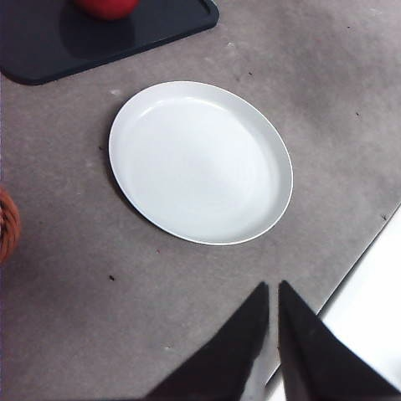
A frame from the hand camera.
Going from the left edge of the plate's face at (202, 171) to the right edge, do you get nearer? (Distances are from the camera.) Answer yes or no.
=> No
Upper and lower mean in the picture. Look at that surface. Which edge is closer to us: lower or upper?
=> The lower edge
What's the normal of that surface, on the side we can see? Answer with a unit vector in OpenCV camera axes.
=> [0.28, -0.41, -0.87]
